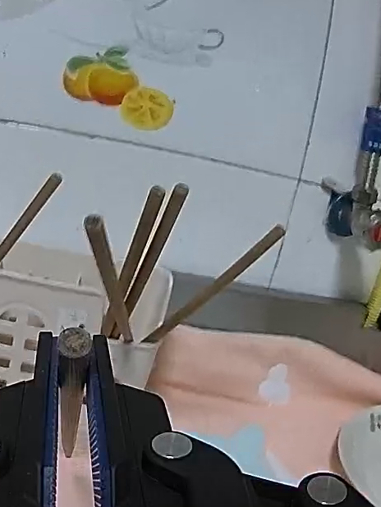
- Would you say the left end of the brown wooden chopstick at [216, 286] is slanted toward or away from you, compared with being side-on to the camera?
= away
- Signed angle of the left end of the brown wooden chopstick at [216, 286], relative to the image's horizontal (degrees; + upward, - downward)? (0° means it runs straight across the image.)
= -40
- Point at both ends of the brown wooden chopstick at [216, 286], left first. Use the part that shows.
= [145, 343] and [284, 227]
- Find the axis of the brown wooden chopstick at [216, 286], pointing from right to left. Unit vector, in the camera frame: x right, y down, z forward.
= x=-0.62, y=0.57, z=0.54
